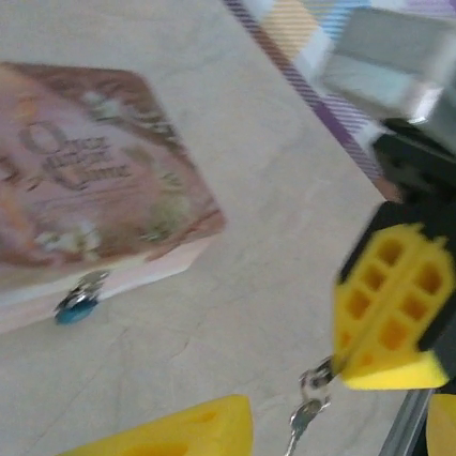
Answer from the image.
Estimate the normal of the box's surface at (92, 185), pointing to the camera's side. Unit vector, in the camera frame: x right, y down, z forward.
[0.44, -0.50, -0.75]

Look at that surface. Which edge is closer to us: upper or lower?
Lower

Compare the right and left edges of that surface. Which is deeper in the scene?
Right

